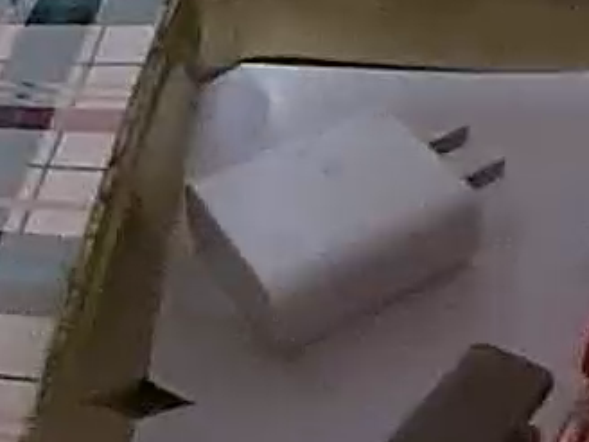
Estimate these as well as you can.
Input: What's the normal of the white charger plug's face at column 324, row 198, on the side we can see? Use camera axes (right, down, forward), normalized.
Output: [0.00, -0.63, -0.78]
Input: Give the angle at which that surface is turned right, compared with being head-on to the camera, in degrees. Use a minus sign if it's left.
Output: 1
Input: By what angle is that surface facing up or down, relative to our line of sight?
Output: Up by 40°
